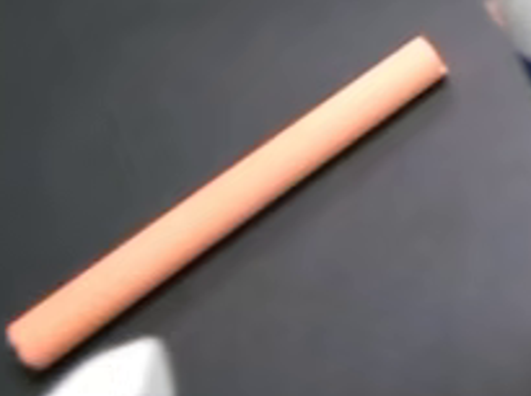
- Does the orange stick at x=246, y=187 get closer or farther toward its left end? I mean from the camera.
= farther
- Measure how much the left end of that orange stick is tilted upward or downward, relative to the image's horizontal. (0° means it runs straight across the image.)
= down by 36 deg
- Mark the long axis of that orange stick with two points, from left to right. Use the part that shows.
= x=17, y=356 and x=435, y=50
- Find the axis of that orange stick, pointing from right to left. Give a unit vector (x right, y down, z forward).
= (-0.78, 0.60, 0.15)
